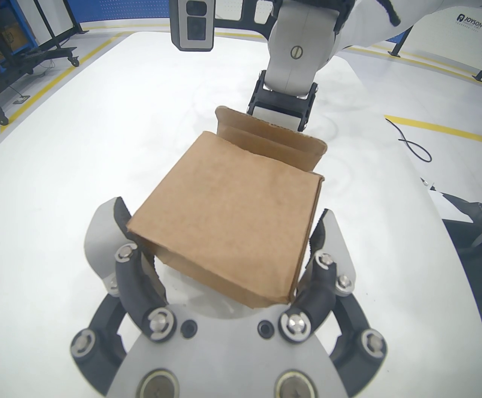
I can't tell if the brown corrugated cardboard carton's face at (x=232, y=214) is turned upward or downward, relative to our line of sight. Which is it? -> up
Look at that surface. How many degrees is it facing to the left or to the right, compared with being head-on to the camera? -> right by 7 degrees
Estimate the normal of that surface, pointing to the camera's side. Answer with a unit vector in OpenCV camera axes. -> x=0.14, y=-0.55, z=-0.82
